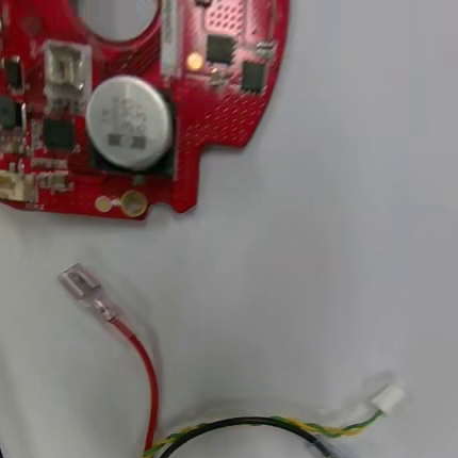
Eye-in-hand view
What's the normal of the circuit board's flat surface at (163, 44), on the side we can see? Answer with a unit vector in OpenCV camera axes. [0.08, 0.06, -1.00]
